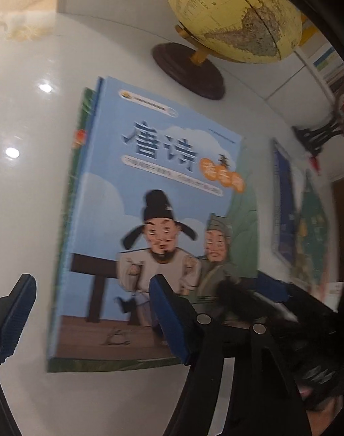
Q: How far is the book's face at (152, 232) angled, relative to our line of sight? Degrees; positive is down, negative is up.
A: -9
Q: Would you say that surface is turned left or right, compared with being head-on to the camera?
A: right
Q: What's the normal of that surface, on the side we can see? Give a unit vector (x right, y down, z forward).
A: (0.52, -0.21, -0.83)
